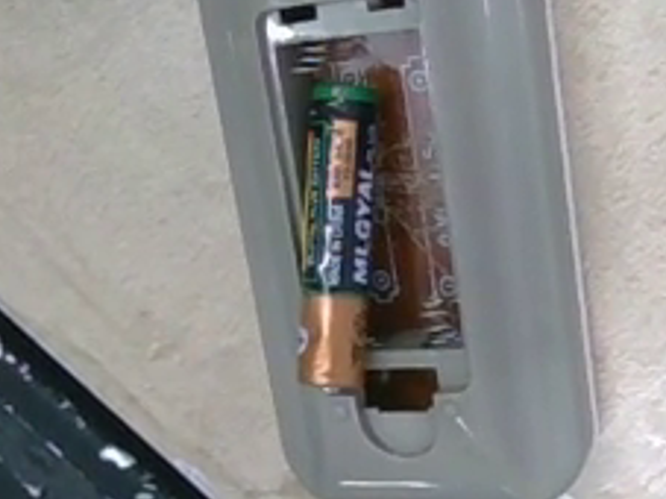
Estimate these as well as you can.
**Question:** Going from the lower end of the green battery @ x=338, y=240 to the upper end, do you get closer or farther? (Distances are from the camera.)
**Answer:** closer

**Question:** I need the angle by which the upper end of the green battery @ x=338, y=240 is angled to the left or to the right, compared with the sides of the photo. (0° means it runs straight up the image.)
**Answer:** right by 2 degrees

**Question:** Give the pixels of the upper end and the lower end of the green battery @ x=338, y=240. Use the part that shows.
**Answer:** x=342, y=85 and x=333, y=392

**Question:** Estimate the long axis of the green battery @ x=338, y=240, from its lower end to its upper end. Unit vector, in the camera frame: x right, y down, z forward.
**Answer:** (0.03, -0.99, -0.16)

